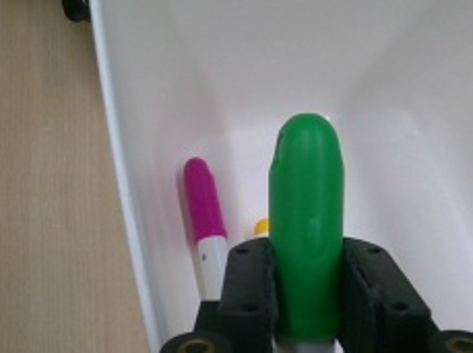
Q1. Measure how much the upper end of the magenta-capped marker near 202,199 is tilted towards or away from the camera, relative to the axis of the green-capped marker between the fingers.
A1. 20° away

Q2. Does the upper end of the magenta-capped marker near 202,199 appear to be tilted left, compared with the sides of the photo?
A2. yes

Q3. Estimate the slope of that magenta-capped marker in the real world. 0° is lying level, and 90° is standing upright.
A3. 1°

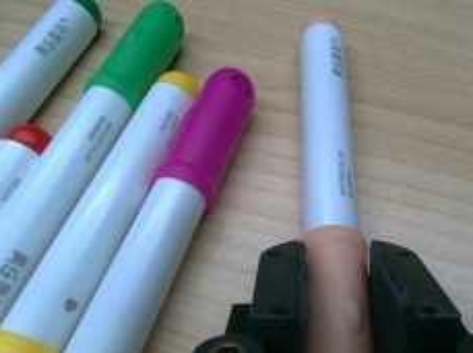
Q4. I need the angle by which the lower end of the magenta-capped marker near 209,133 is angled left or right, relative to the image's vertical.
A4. 28° left

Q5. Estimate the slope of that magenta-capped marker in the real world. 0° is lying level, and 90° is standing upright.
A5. 2°

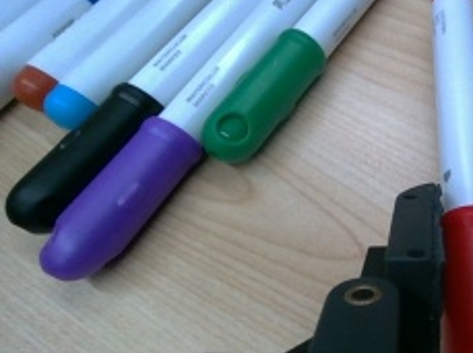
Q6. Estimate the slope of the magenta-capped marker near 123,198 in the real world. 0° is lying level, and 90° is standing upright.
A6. 1°

